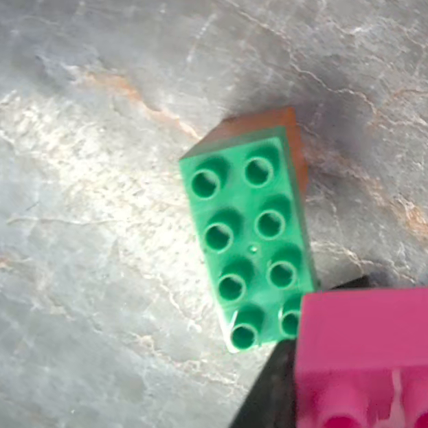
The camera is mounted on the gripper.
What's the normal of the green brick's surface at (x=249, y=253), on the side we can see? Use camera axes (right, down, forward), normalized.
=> x=-0.19, y=0.33, z=-0.93
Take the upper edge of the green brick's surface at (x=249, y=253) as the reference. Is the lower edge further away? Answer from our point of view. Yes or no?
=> yes
